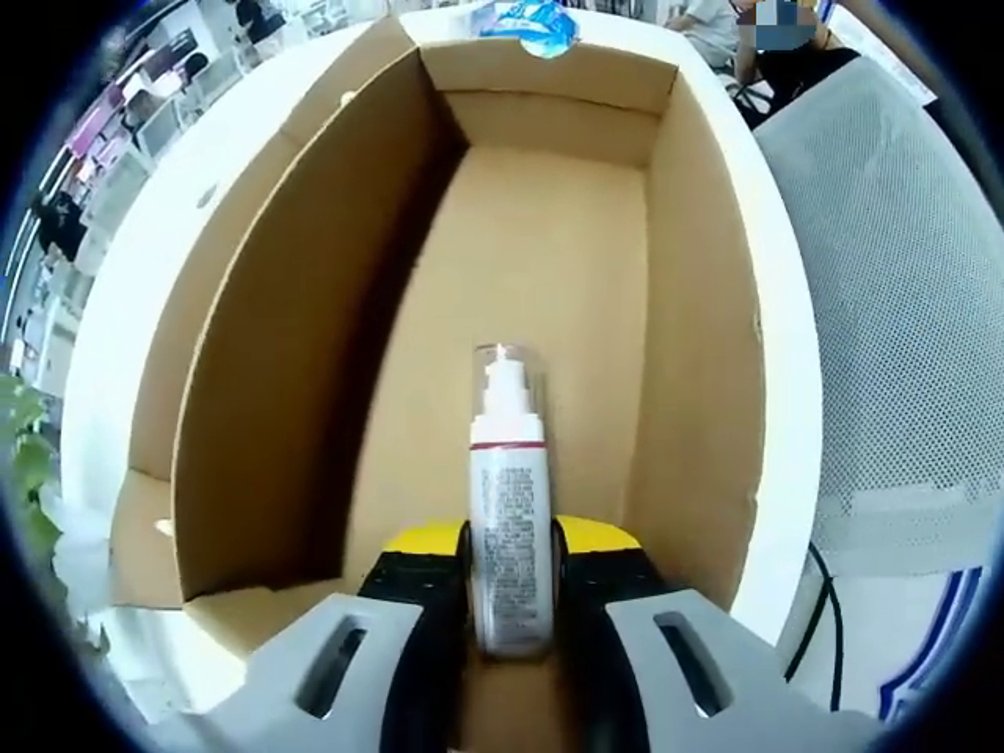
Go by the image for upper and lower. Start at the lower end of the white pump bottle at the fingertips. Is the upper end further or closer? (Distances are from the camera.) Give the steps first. Ends: upper [503, 345]; lower [519, 658]
Axis, lower to upper (right, down, forward): x=-0.03, y=-0.87, z=0.49
Result: further
